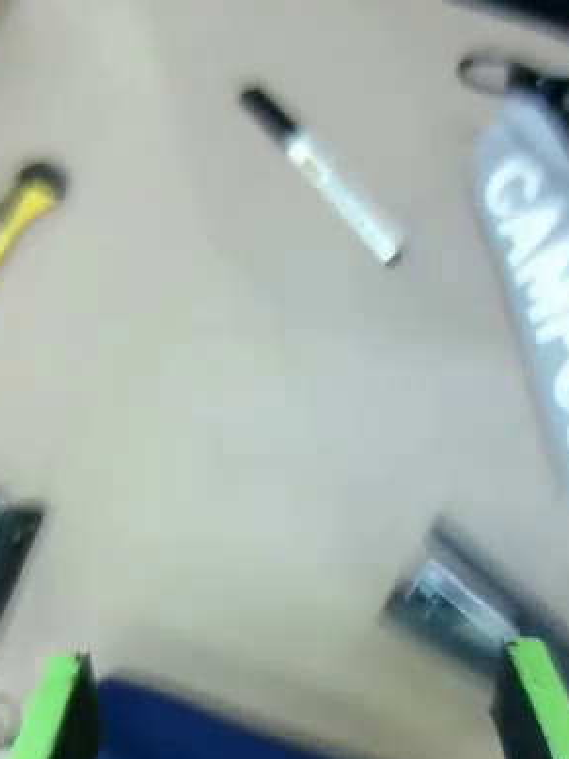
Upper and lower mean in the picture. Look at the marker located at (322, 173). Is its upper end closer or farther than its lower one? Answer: farther
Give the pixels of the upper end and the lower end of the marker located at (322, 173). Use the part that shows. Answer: (245, 88) and (396, 261)
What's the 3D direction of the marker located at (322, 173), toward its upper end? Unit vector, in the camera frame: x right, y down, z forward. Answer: [-0.59, -0.79, 0.16]
